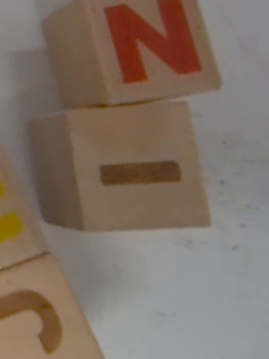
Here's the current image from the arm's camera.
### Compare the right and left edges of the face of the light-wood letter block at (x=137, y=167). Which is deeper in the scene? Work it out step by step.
Normal (right, down, forward): (0.40, -0.01, -0.91)
Result: The right edge.

